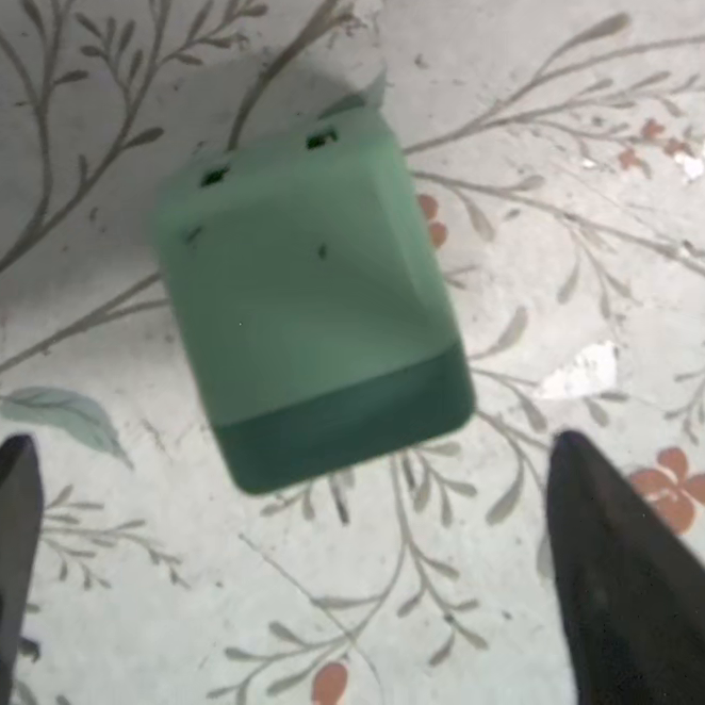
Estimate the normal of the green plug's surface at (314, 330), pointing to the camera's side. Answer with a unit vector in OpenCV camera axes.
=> [0.05, 0.48, -0.88]
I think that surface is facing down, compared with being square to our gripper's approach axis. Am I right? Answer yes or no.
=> No.
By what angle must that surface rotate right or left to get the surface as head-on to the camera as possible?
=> 0 deg.
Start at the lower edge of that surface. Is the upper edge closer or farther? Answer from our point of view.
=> Closer.
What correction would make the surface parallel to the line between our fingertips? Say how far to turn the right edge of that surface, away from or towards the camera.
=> Turn it 2 deg away from the camera.
